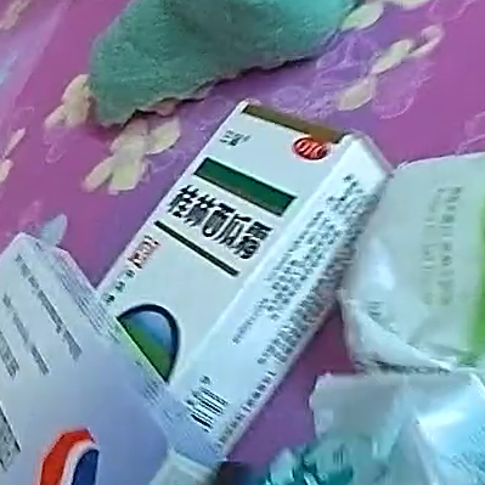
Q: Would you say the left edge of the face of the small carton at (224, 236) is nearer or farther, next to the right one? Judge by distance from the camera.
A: Farther
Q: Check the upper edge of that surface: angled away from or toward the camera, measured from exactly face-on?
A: Away
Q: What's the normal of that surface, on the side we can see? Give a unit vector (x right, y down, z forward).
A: x=-0.58, y=-0.52, z=-0.63
